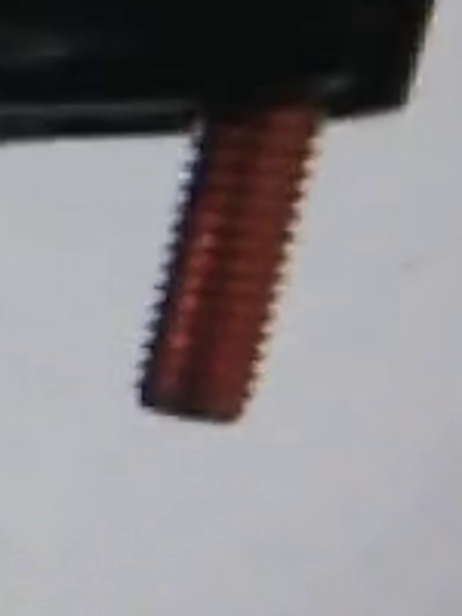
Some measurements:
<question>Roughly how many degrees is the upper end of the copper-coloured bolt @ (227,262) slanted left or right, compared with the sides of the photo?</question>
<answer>right by 12°</answer>
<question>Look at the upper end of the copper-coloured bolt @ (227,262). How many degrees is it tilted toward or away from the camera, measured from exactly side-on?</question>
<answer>toward the camera by 13°</answer>
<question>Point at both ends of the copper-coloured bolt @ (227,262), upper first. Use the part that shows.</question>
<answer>(262,98) and (193,417)</answer>
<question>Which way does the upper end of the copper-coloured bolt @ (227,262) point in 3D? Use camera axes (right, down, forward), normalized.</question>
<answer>(0.18, -0.95, -0.25)</answer>
